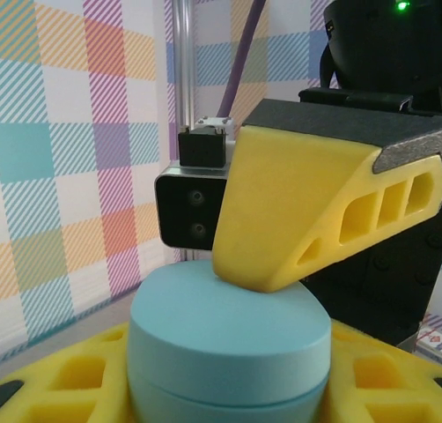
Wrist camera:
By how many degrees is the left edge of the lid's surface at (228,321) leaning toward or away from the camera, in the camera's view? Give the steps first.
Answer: Normal (right, down, forward): [0.05, -0.98, -0.22]
Result: 6 degrees toward
